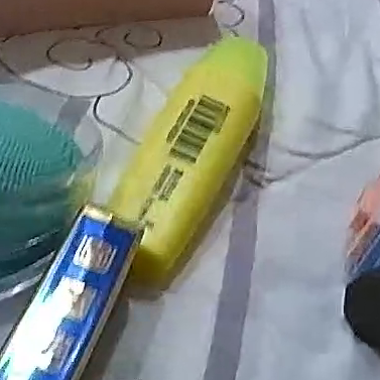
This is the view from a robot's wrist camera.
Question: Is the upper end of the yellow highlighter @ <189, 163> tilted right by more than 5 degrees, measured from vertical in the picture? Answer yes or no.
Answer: yes

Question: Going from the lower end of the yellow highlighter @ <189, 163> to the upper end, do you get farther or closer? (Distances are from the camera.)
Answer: farther

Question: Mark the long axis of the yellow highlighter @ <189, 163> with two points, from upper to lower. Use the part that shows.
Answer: <240, 34> and <134, 291>

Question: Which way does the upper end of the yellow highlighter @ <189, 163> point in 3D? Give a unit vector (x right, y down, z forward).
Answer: (0.28, -0.69, 0.67)

